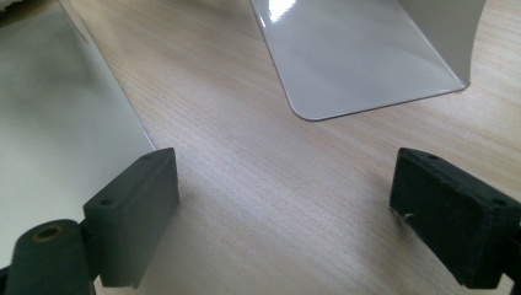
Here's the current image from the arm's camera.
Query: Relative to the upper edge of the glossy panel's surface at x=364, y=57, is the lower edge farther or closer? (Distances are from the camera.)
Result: closer
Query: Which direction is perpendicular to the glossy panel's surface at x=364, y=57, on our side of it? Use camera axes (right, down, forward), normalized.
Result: [0.00, -0.48, -0.88]
